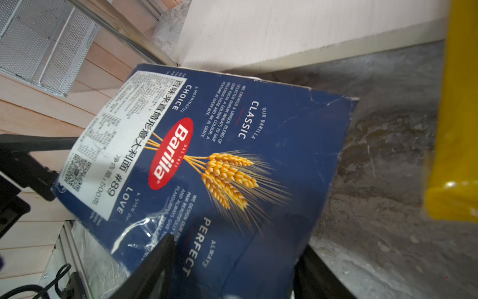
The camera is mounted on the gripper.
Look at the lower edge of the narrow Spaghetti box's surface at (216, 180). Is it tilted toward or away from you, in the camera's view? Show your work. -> Normal (right, down, forward): [-0.20, -0.39, -0.90]
Result: Toward me
